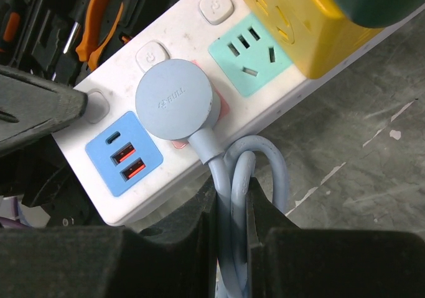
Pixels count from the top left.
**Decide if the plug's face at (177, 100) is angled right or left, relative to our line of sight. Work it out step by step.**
Normal (right, down, forward): x=-0.24, y=-0.01, z=-0.97
Result: left

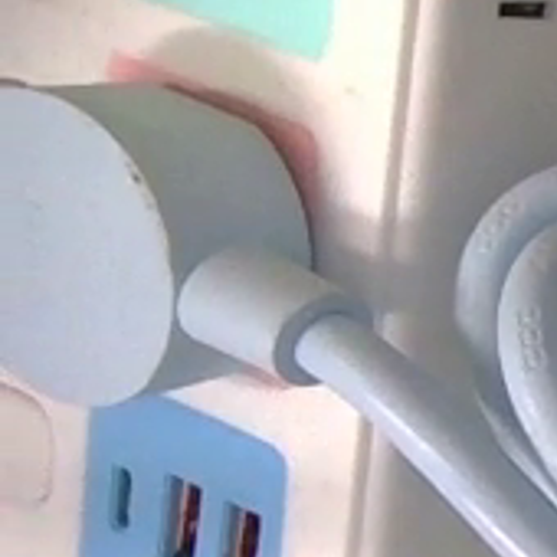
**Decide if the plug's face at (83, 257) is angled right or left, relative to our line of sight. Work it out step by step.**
Normal (right, down, forward): x=-0.79, y=0.17, z=-0.59
Result: left

